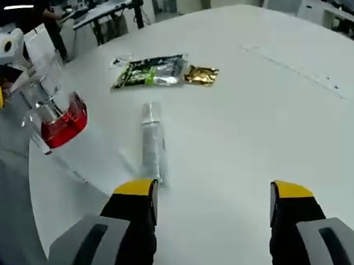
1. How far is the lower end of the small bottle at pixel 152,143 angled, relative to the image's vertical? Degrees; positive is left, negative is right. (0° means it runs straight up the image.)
-3
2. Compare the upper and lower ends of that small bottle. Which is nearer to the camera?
The lower end.
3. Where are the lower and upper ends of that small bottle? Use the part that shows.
155,184 and 151,102
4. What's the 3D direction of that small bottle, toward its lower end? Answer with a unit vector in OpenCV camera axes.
x=0.12, y=0.78, z=-0.61
